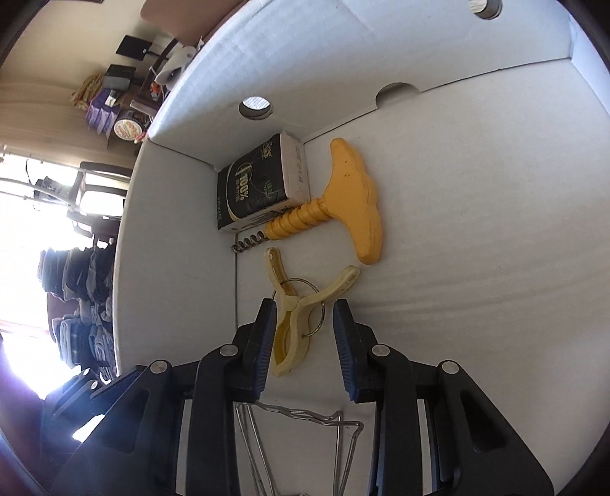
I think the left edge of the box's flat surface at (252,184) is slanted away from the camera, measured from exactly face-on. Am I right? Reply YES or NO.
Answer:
YES
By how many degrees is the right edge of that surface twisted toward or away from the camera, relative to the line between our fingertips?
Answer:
36° toward
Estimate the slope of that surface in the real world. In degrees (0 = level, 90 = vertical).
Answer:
5°
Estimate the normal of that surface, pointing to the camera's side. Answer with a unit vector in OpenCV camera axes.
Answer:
(-0.58, -0.04, -0.81)
